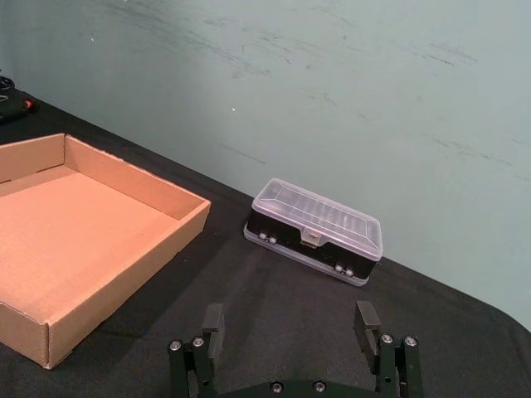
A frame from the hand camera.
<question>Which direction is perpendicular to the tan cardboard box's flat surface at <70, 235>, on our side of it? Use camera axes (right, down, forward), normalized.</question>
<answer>(0.31, -0.84, -0.45)</answer>
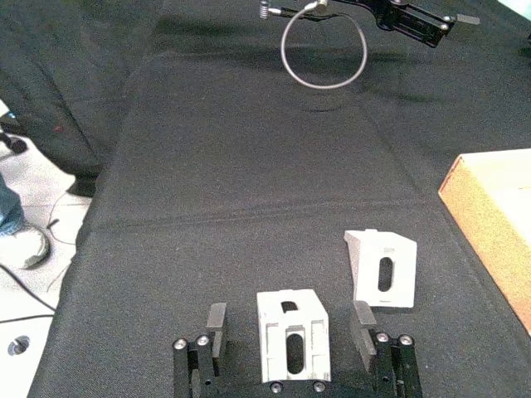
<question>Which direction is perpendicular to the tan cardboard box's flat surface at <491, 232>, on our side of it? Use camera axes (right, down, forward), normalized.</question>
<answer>(-0.99, 0.09, -0.09)</answer>
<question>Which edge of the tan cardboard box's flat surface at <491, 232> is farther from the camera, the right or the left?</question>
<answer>left</answer>
